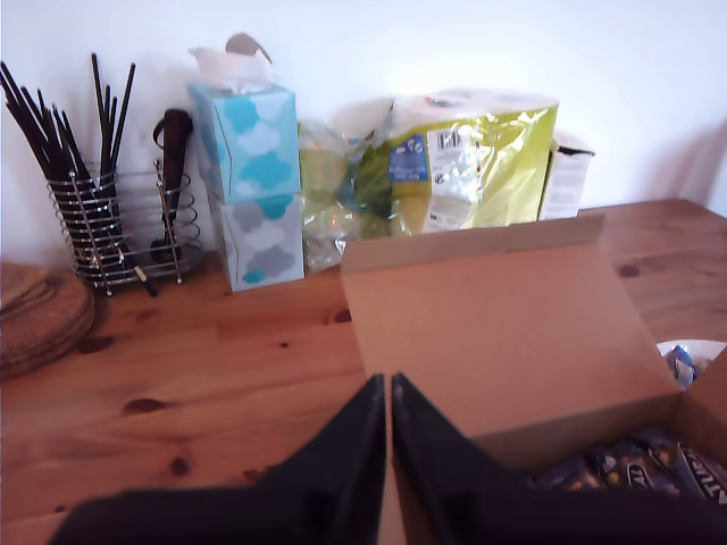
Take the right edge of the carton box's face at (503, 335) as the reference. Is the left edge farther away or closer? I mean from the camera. closer
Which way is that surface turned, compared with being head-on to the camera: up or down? up
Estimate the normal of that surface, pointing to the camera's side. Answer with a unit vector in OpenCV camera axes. x=0.17, y=-0.52, z=-0.84
